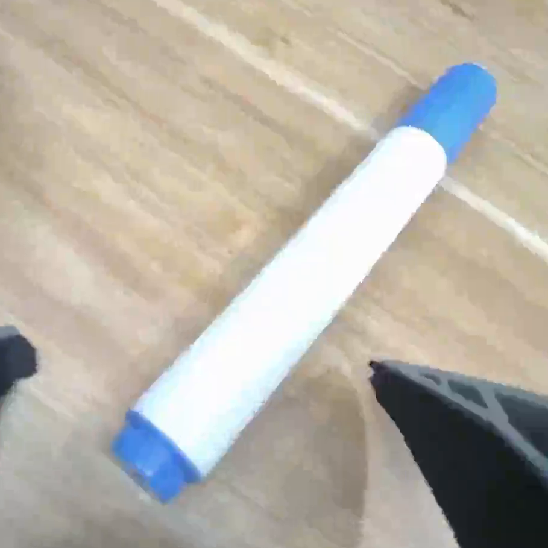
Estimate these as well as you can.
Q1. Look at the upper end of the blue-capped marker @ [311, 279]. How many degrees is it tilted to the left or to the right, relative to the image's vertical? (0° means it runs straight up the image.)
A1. 40 degrees right

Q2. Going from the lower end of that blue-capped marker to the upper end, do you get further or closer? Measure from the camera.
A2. further

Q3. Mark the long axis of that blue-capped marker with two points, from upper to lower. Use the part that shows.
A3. [483, 67] and [138, 481]

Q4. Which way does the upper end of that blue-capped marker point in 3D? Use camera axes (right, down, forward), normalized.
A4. [0.58, -0.66, 0.48]

